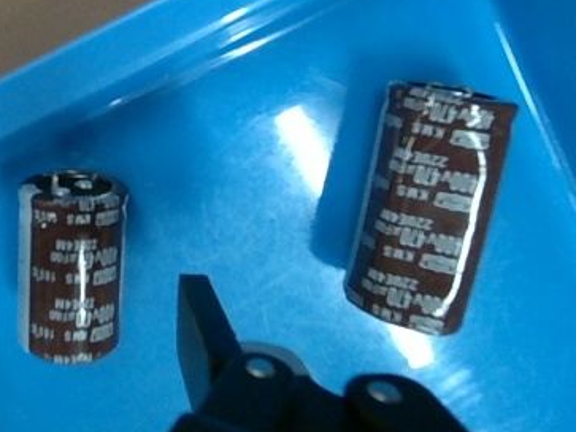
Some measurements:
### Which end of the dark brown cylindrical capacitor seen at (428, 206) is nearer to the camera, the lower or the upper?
upper

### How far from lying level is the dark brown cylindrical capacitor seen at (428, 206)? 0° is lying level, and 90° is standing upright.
1 deg

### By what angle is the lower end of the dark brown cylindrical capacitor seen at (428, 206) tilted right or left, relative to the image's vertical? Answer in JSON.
{"direction": "left", "degrees": 12}

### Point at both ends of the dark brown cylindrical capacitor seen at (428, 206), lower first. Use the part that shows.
(402, 327) and (453, 87)

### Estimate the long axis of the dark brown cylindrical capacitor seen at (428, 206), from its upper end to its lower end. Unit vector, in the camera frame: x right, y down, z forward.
[-0.18, 0.93, 0.32]

